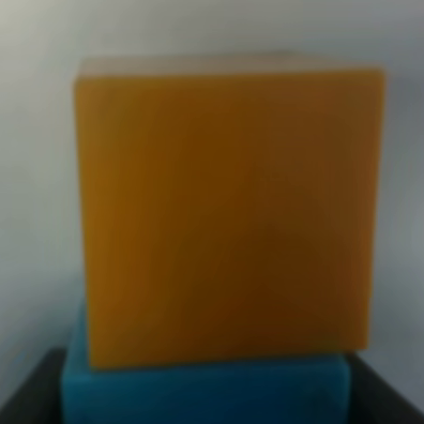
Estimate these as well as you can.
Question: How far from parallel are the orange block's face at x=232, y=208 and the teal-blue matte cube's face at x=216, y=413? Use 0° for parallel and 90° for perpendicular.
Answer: 1 degree

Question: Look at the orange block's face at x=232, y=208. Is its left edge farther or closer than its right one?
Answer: closer

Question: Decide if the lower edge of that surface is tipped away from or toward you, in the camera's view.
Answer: away

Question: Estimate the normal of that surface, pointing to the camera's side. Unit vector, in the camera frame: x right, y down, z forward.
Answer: (0.16, 0.32, -0.93)

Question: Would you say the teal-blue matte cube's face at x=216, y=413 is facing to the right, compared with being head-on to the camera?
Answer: yep

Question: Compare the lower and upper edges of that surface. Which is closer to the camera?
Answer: upper

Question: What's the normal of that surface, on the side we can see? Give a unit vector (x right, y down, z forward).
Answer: (0.15, 0.31, -0.94)

